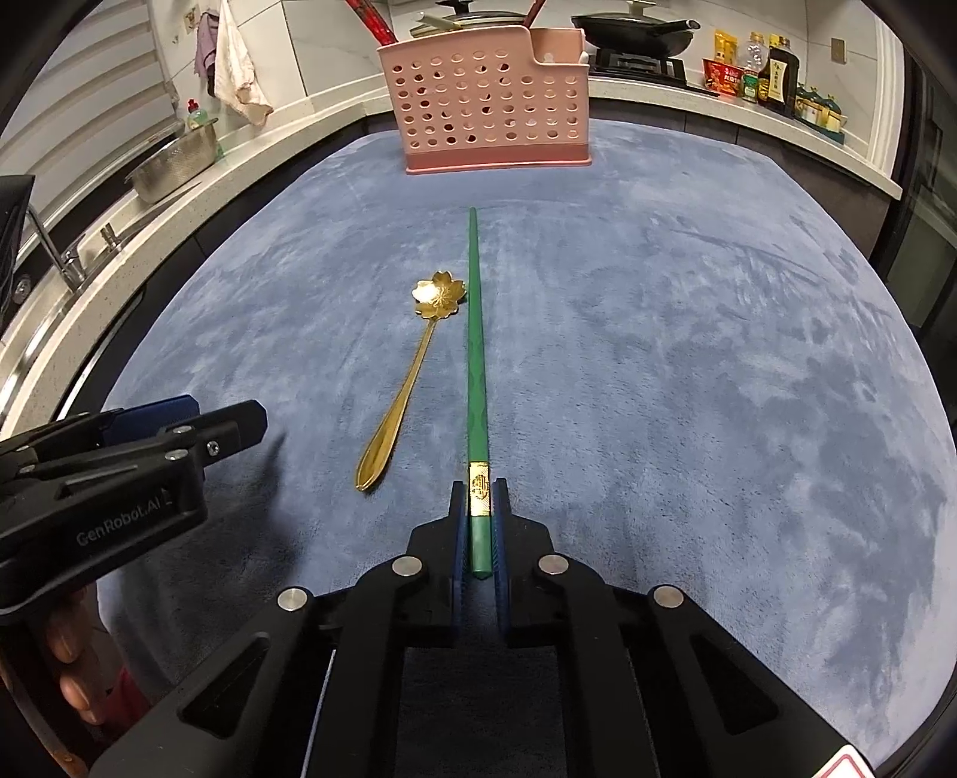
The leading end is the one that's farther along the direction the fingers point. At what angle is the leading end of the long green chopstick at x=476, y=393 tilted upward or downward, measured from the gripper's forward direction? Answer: Upward by 40 deg.
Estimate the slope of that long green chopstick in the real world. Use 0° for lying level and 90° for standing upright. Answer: 1 deg.
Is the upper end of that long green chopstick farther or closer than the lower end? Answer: Farther.
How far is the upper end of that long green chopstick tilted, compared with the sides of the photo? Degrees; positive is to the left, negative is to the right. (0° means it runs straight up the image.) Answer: 1
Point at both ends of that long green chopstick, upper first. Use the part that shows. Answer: x=472, y=207 and x=481, y=578
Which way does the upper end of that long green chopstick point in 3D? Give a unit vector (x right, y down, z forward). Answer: x=-0.02, y=-0.79, z=0.61
